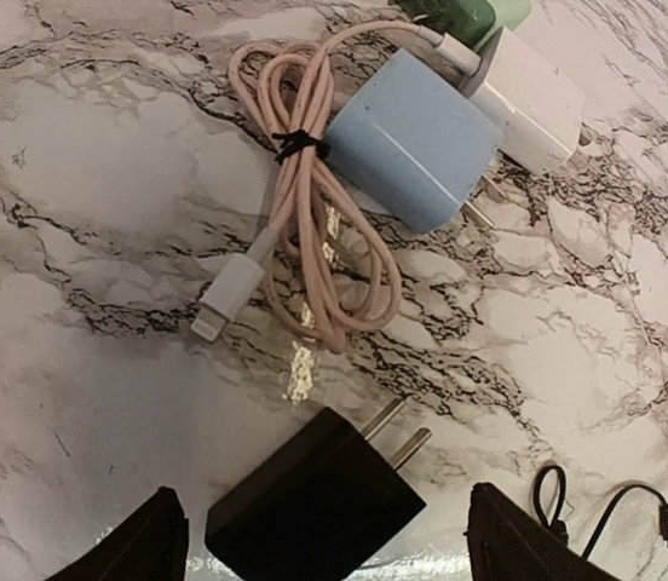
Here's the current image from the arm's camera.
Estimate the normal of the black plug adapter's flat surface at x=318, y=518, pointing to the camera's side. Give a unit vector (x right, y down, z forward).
[0.21, -0.16, -0.96]
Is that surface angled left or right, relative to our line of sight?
right
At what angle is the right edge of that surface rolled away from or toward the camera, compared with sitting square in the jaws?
12 degrees away
